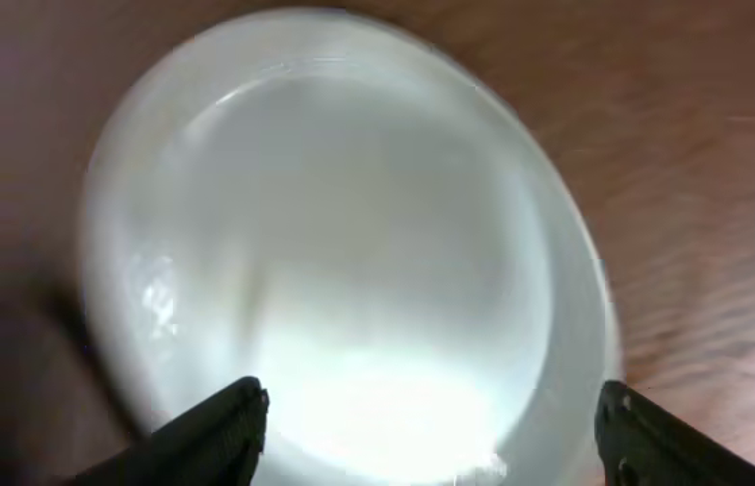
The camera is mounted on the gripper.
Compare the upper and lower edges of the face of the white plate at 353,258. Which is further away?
the lower edge
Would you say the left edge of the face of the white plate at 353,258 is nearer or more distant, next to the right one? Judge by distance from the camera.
more distant
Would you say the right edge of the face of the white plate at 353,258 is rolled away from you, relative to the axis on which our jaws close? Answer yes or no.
no
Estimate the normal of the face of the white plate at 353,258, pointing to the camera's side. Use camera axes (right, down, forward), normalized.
(-0.39, 0.16, -0.91)
